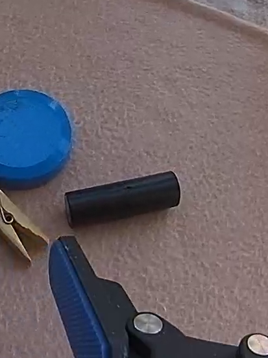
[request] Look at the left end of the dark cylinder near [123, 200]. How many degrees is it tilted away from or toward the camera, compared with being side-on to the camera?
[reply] toward by 15°
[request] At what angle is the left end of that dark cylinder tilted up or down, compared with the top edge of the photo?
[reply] down by 11°
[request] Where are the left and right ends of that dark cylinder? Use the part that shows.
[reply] [65, 211] and [180, 189]
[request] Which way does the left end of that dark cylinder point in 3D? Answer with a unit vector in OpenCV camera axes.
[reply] x=-0.94, y=0.16, z=-0.29
